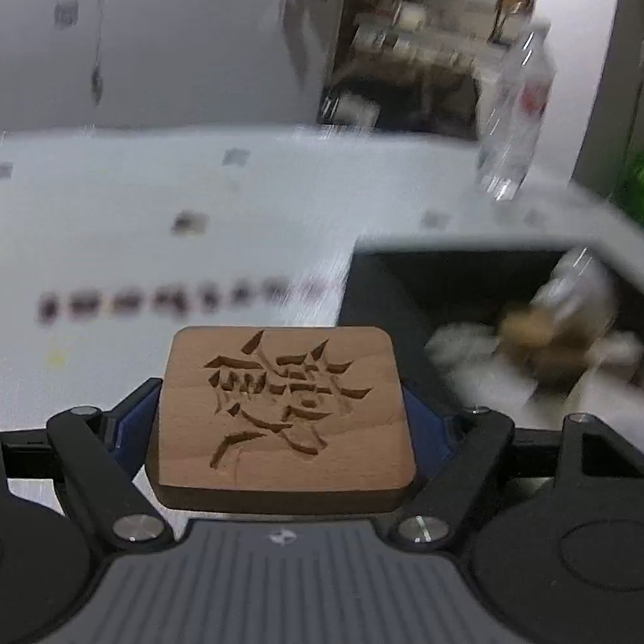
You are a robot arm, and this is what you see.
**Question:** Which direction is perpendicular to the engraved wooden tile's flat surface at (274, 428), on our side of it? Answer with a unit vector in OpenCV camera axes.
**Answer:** (0.05, -0.70, -0.71)

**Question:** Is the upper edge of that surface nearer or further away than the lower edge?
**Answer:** Further away.

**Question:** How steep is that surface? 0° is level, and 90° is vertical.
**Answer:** 11°.

